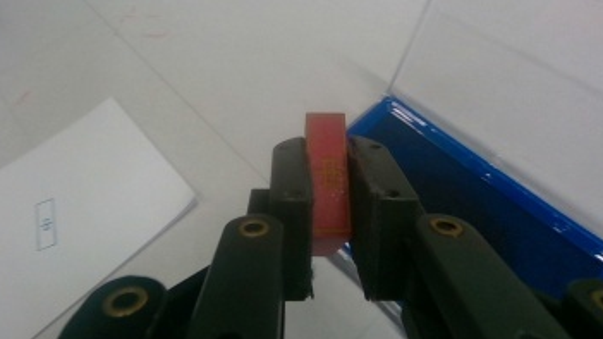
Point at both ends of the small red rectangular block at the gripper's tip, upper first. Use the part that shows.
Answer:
x=323, y=113 and x=333, y=254
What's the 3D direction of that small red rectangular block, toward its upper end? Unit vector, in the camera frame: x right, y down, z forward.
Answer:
(-0.03, -0.90, 0.43)
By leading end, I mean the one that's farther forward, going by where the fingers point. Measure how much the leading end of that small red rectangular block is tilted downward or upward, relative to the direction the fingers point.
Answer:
up by 43°
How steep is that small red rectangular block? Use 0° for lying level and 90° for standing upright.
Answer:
4°
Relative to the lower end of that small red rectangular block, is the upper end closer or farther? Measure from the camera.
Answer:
farther
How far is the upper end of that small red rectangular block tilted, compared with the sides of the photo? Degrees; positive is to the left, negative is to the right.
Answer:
4
